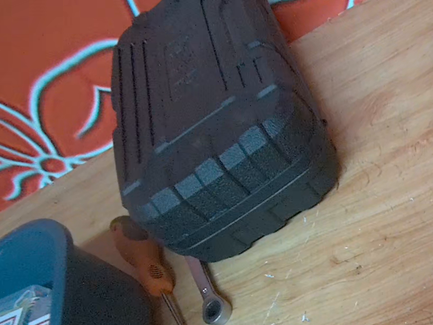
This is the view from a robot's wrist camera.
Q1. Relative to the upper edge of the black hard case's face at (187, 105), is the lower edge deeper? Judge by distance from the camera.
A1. No.

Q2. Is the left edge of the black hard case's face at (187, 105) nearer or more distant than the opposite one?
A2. More distant.

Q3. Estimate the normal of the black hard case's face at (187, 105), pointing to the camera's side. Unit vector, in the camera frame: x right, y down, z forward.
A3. [-0.65, -0.60, -0.46]

